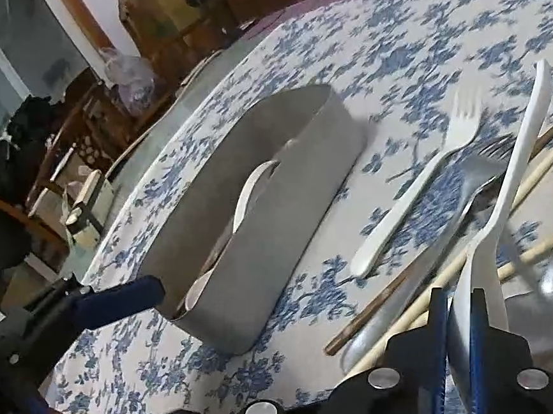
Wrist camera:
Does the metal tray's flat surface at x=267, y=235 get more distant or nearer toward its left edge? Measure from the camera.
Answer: Nearer.
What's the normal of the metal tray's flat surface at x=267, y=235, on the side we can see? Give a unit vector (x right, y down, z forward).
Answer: [0.58, 0.06, -0.81]
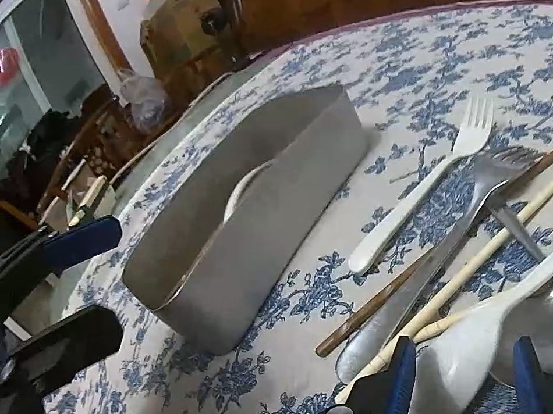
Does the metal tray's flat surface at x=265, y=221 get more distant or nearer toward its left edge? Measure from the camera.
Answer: Nearer.
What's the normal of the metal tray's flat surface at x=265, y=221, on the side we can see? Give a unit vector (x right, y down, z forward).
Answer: [0.60, 0.06, -0.80]
